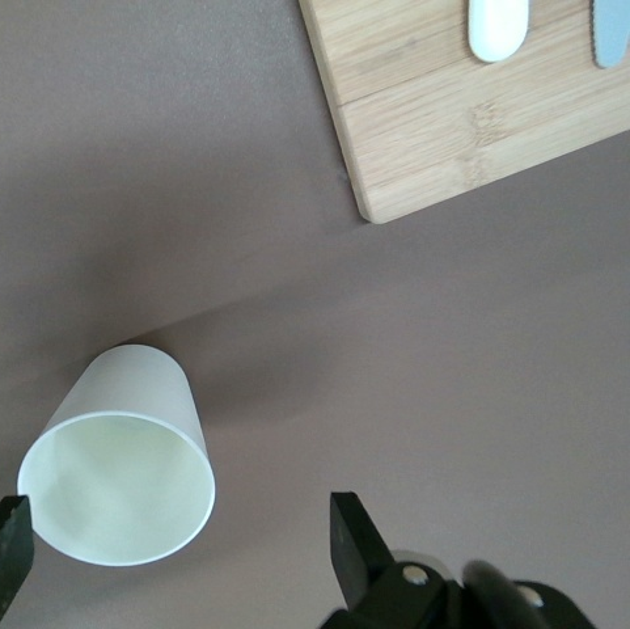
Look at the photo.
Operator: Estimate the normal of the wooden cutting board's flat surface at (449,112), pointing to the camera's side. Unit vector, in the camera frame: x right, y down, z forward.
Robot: [0.22, 0.36, -0.90]
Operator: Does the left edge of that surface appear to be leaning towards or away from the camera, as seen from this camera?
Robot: Towards.
